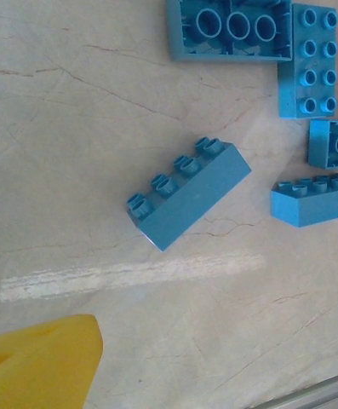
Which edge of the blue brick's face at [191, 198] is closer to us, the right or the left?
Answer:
the left edge
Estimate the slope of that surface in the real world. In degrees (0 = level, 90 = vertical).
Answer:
2°
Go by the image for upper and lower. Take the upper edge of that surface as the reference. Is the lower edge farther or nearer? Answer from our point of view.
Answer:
farther
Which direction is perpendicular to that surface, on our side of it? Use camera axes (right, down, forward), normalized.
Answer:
[0.24, 0.21, -0.95]
